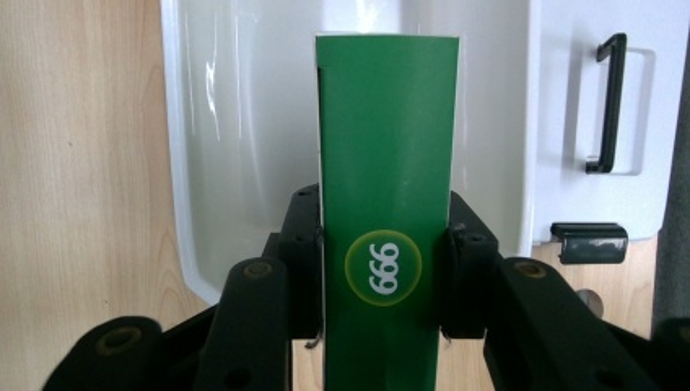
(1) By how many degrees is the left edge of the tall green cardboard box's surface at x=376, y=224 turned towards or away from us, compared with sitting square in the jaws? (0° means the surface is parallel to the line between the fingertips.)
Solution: away by 1°
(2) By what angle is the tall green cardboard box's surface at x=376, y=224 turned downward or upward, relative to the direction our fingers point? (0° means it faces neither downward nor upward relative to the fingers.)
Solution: up by 7°
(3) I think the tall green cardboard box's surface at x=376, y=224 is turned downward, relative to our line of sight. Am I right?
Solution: yep
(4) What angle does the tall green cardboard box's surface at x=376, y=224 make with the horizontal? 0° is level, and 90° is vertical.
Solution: 11°
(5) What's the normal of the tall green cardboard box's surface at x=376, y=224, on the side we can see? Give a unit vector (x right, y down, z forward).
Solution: (-0.02, 0.19, -0.98)
